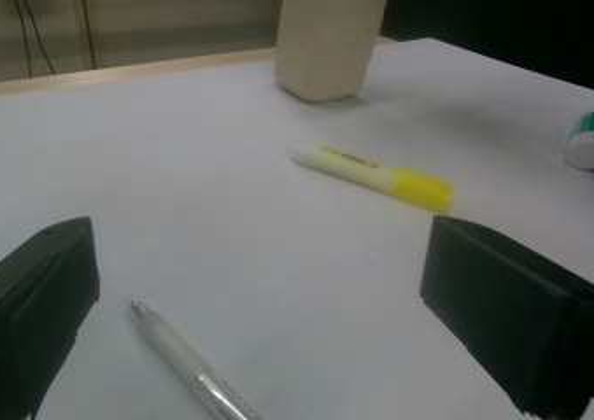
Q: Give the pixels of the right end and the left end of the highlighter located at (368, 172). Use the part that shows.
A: (452, 199) and (293, 149)
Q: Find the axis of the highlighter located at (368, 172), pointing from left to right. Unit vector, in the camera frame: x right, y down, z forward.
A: x=0.92, y=0.35, z=-0.18
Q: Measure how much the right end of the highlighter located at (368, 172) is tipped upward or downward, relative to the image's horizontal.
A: Downward by 18°
